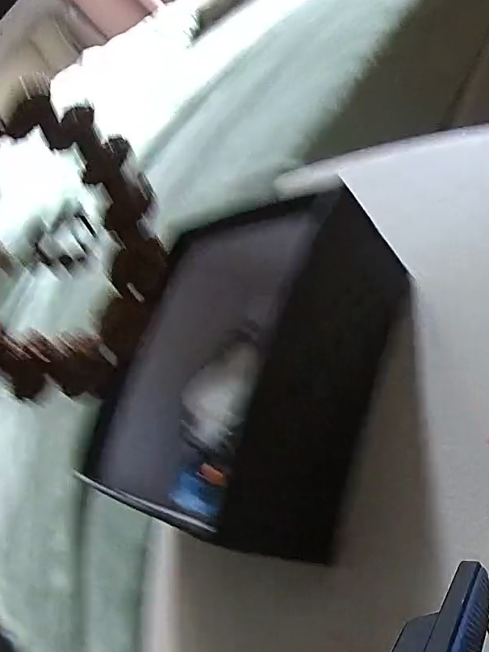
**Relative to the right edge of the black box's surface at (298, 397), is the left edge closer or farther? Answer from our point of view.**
Closer

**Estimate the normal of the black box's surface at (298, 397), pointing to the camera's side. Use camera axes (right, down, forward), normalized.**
(0.65, -0.02, -0.76)

